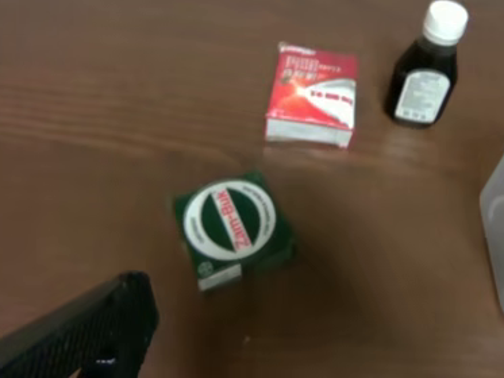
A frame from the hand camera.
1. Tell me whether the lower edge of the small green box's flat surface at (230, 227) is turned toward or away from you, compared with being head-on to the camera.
toward me
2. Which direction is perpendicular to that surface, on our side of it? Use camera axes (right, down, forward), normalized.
(0.00, -0.53, -0.85)
